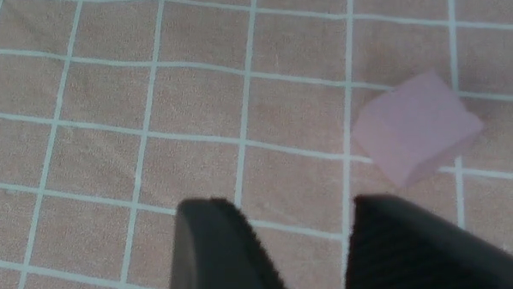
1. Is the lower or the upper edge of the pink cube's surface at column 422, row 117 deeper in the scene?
Upper
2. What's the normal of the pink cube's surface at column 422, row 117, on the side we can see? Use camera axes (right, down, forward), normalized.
x=0.06, y=-0.38, z=-0.92
